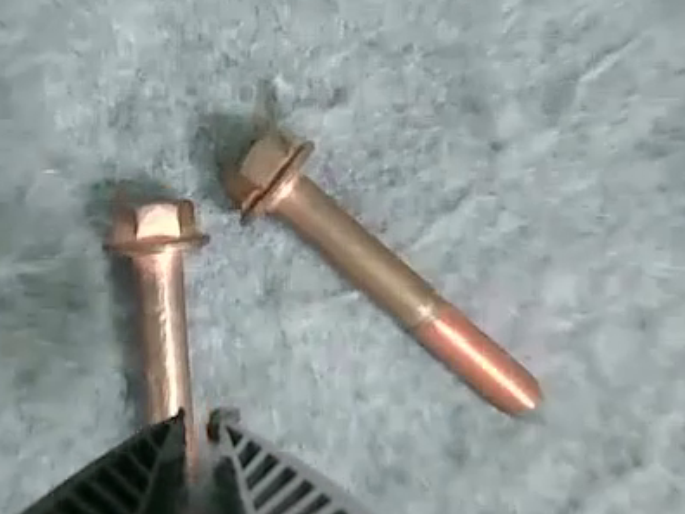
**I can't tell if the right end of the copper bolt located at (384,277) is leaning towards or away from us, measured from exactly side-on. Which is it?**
Away.

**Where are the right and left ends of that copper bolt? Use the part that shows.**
(534,408) and (244,153)

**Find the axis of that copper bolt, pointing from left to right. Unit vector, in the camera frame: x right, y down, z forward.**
(0.74, 0.66, 0.13)

